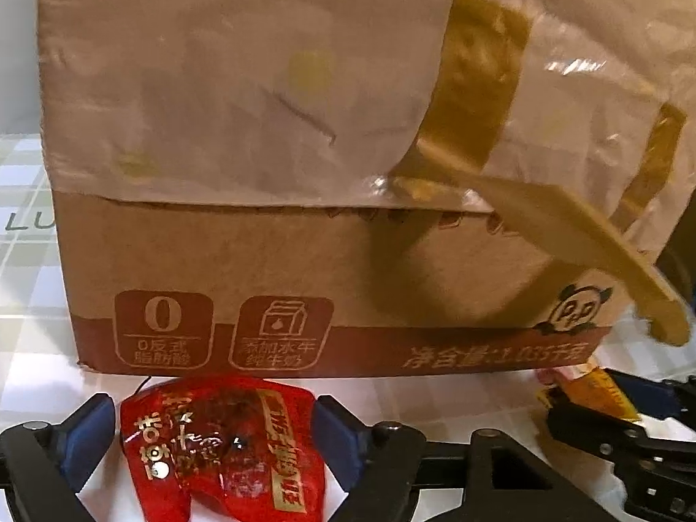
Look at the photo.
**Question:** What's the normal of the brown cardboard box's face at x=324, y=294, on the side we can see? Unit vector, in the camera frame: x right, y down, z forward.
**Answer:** x=0.25, y=0.64, z=-0.72

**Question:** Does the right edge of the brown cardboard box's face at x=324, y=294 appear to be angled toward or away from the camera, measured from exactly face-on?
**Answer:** Away

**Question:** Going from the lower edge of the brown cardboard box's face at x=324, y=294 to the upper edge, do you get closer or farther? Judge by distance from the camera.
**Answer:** Closer

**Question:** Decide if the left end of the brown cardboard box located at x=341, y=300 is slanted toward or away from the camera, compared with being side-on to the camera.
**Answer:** Toward

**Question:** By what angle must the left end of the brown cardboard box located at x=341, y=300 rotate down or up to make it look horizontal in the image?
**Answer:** Turn it 2° down

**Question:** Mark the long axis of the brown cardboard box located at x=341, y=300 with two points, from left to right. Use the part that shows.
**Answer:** x=49, y=292 and x=625, y=308

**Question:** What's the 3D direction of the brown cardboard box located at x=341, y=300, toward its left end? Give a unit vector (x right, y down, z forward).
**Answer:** x=-0.93, y=-0.05, z=-0.37

